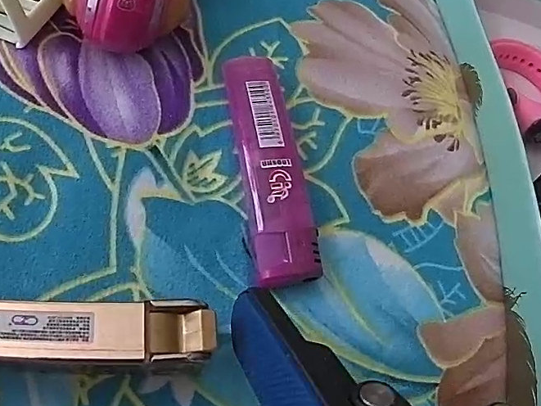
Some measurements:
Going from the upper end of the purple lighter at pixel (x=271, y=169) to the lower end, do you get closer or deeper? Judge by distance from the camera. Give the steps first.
Ends: lower (x=292, y=284); upper (x=243, y=56)
Axis, upper to lower (right, down, forward): (0.18, 0.90, -0.40)
Result: Closer.
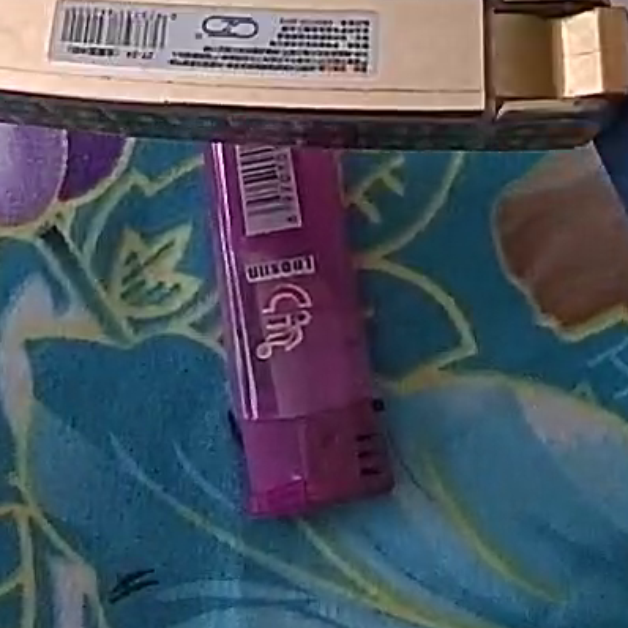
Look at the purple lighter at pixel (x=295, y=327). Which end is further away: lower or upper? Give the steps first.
Ends: upper (x=273, y=137); lower (x=318, y=514)
Axis, lower to upper (right, down, forward): (-0.12, -0.98, 0.15)
Result: Upper.
